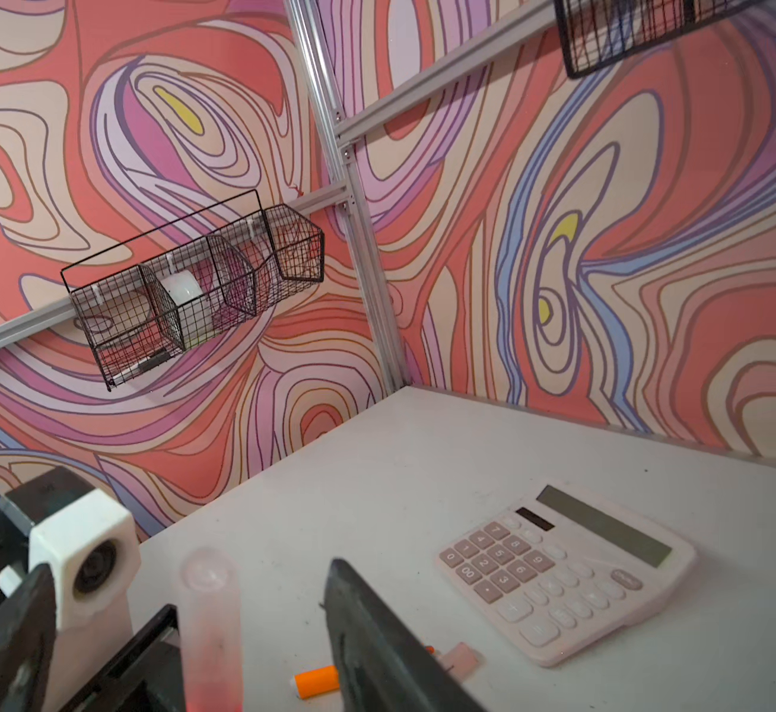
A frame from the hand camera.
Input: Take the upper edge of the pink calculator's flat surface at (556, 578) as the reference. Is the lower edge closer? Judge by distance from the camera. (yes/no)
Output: Yes.
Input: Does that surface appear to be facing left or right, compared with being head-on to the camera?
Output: Left.
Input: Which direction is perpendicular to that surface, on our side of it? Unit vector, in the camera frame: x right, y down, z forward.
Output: [-0.33, -0.85, -0.40]
